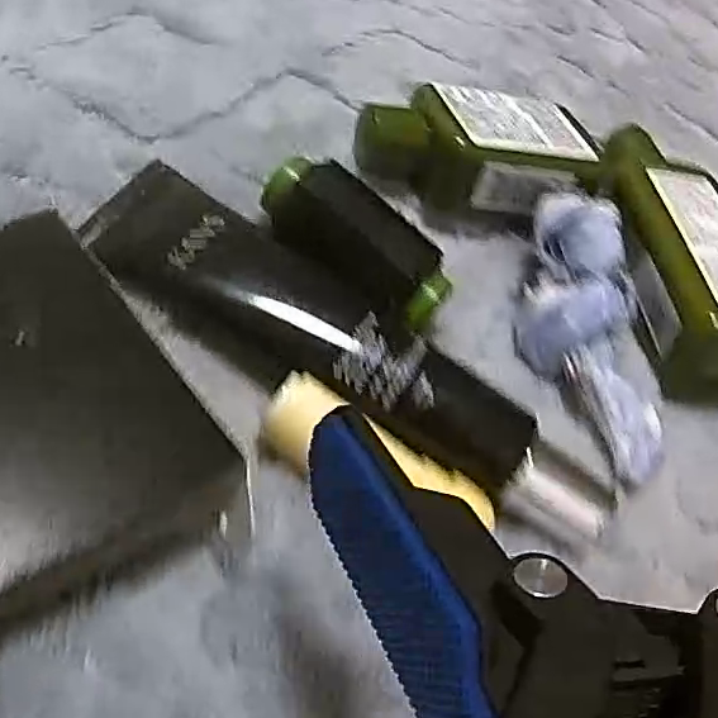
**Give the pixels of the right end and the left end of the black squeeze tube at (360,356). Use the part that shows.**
(606,522) and (105,191)

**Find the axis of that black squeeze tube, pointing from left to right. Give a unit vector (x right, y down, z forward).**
(0.84, 0.55, -0.04)

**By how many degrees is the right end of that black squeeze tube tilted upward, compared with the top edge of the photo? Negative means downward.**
-33

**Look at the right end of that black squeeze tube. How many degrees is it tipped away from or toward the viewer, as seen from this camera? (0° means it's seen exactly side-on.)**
Toward by 3 deg

